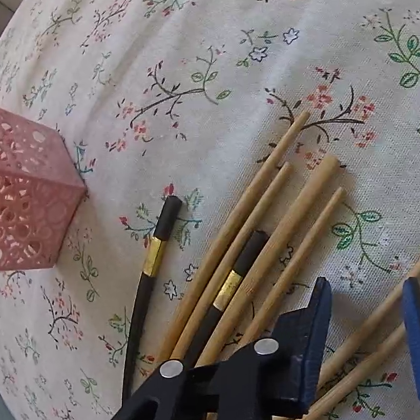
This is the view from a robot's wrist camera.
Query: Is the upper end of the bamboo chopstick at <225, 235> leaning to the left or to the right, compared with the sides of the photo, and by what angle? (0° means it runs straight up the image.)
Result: to the right by 31 degrees
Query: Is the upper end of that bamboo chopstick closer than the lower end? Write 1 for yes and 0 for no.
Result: 1
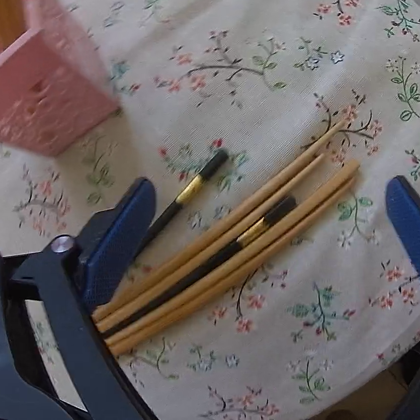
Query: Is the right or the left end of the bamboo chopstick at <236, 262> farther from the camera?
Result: the left end
